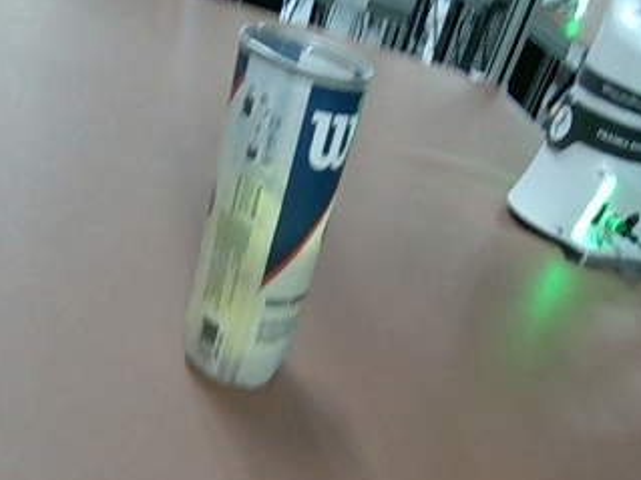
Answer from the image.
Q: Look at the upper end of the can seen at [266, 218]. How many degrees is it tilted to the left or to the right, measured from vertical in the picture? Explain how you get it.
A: Ends: upper [309, 32]; lower [228, 384]
Result: Right by 13°.
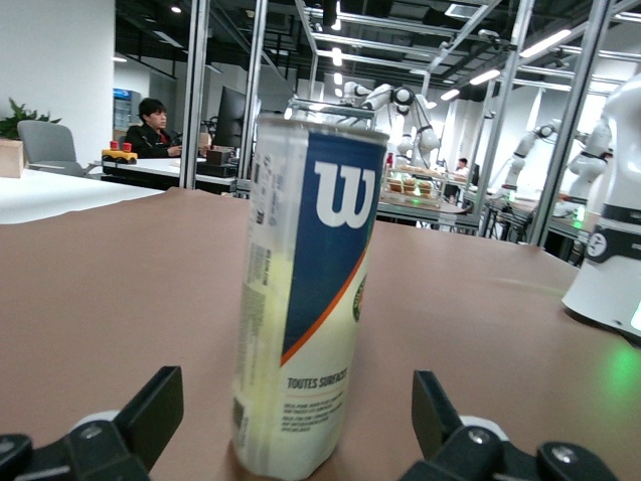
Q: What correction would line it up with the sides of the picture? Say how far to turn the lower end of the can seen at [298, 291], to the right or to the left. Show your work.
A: Ends: lower [281, 480]; upper [313, 122]
Result: Turn it right by 5°.
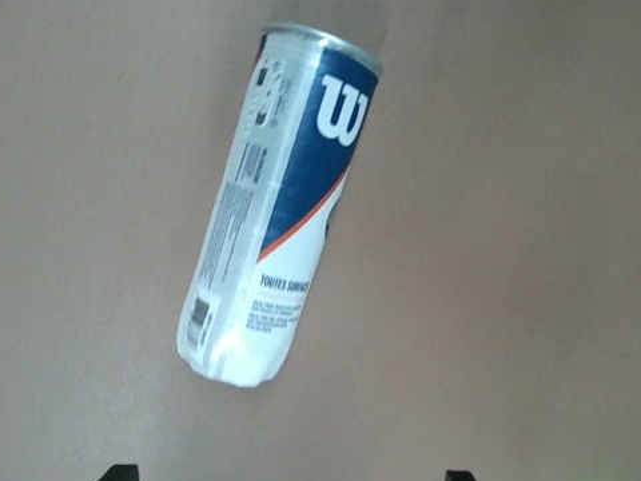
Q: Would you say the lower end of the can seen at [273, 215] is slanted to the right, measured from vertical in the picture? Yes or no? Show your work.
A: Ends: lower [223, 382]; upper [329, 33]
Result: No.
